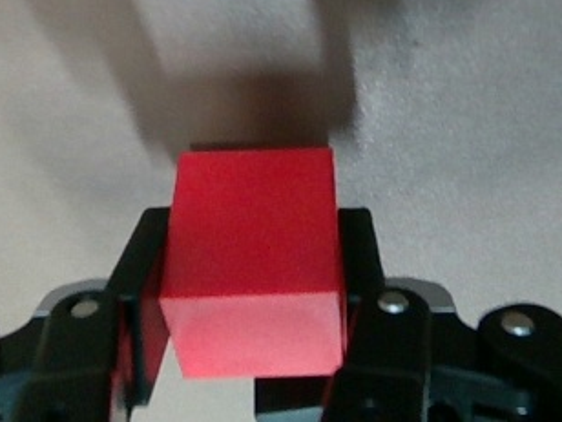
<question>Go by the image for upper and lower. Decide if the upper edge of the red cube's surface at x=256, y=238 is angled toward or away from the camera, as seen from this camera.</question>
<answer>away from the camera</answer>
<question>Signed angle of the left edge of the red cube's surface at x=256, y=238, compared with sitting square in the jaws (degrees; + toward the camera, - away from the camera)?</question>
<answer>-3</answer>
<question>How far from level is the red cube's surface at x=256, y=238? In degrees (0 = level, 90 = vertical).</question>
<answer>87°</answer>
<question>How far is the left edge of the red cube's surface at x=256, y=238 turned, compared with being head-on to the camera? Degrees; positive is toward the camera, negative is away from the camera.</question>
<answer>-8</answer>
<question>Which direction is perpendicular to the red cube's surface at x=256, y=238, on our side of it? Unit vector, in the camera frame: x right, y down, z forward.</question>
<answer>(-0.09, -0.56, -0.82)</answer>
